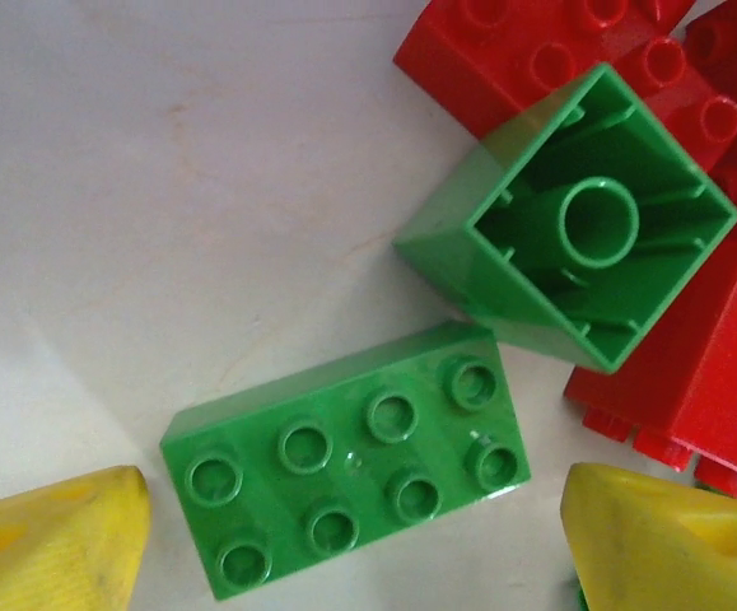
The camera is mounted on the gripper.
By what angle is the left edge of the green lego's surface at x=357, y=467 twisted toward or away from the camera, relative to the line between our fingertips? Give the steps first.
Normal (right, down, forward): (0.19, 0.04, -0.98)
Line between the fingertips: (1.00, -0.02, 0.03)
Result: toward by 9 deg
